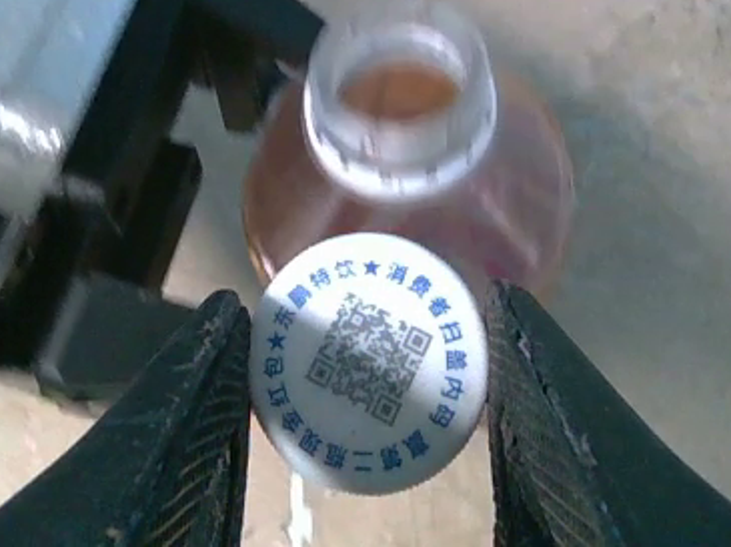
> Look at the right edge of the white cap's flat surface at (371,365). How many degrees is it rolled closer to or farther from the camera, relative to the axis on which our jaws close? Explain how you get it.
Normal (right, down, forward): [-0.06, -0.13, -0.99]
Line between the fingertips: [1.00, -0.01, -0.01]
Result: 3 deg closer
